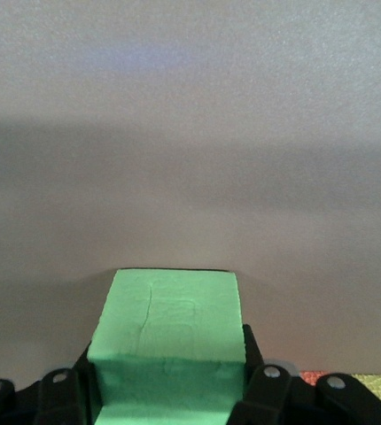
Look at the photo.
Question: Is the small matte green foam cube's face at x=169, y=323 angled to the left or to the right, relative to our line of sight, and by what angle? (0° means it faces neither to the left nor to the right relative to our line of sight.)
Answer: 2° to the right

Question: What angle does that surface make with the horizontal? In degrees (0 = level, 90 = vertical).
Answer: 87°

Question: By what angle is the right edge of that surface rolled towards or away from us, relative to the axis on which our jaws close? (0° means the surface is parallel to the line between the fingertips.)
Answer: 4° away from us

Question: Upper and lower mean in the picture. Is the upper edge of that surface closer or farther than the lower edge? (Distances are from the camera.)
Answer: farther

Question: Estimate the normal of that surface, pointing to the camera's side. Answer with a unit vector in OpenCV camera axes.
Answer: x=0.05, y=-0.93, z=-0.37

